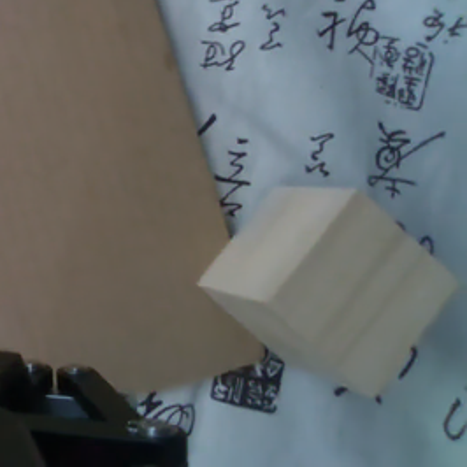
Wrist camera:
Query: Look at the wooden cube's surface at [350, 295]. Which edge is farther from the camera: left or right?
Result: The right edge
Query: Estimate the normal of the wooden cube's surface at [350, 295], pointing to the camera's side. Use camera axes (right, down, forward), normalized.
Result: [0.47, 0.10, -0.88]
